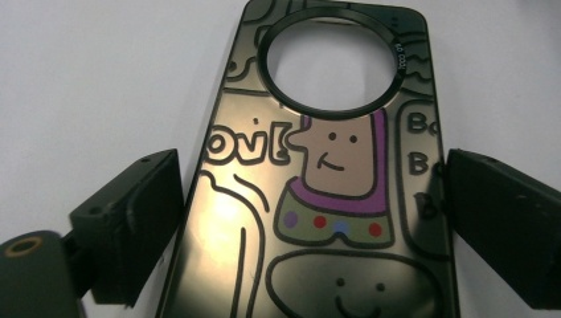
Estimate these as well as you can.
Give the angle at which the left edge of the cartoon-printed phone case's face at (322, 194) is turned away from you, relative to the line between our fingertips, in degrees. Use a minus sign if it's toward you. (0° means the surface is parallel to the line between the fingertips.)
1

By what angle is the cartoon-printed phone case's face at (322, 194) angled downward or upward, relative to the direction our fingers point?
42 deg up

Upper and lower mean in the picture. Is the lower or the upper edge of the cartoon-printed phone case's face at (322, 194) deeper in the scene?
upper

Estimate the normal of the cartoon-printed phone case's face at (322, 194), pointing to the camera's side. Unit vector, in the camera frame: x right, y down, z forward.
(-0.03, -0.42, -0.91)

